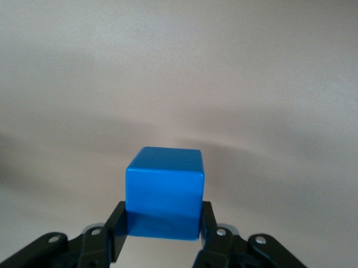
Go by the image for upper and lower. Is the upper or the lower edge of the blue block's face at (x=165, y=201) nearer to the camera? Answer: upper
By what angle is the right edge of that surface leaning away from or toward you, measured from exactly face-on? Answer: 7° toward
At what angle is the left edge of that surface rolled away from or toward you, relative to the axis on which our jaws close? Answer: 3° away
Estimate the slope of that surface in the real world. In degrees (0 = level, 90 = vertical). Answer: 7°
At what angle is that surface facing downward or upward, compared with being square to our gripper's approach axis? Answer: 3° down
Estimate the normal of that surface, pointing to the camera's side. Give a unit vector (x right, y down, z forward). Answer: [-0.05, 0.16, -0.99]
